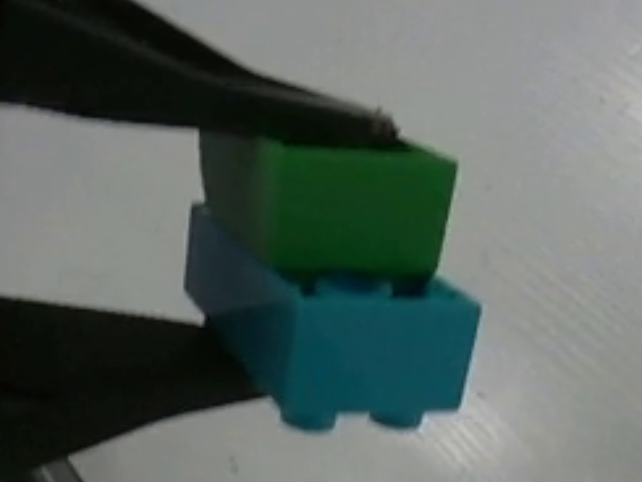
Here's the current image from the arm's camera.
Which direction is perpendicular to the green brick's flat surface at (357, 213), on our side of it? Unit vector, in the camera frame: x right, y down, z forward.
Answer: (0.32, 0.21, -0.92)
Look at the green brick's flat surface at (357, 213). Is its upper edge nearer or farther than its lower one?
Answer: Nearer
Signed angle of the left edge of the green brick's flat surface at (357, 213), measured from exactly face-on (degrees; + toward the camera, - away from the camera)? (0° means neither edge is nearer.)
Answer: 21
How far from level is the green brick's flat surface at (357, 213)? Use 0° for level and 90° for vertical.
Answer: 62 degrees
